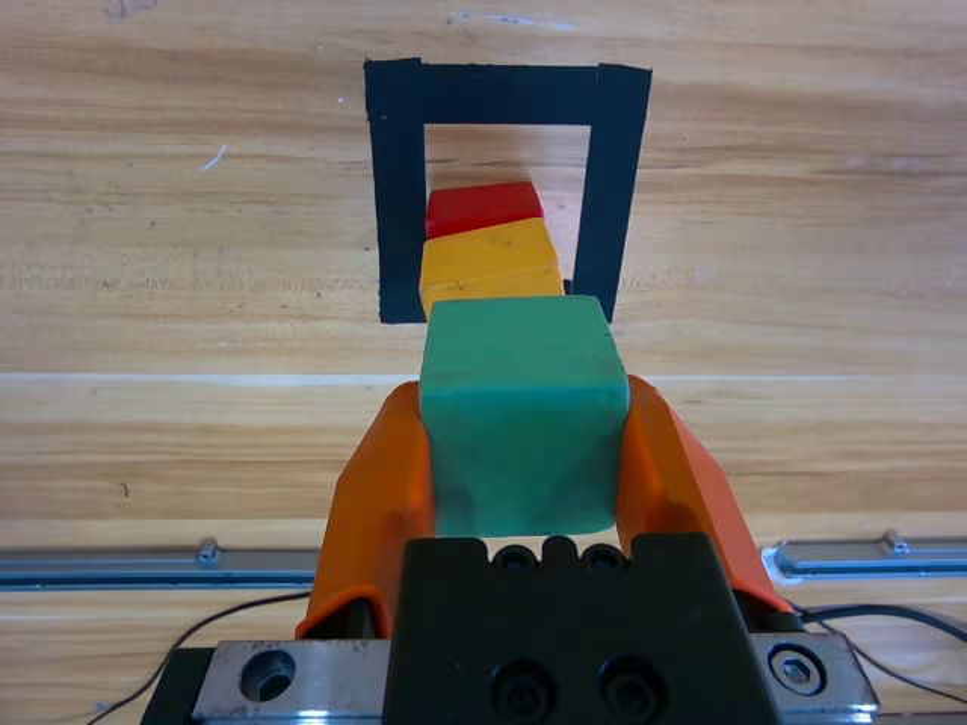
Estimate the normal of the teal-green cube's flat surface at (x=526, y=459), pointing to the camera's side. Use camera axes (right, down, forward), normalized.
x=0.00, y=0.52, z=-0.85
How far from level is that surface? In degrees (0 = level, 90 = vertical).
3 degrees.
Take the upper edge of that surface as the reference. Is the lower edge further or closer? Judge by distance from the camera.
Further.
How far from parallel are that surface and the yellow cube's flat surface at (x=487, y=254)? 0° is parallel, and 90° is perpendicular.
84 degrees.
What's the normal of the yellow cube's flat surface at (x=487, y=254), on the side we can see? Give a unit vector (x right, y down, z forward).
x=-0.17, y=-0.78, z=-0.60
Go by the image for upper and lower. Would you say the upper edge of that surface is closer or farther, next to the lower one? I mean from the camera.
Farther.
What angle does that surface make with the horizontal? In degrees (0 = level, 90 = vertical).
84 degrees.
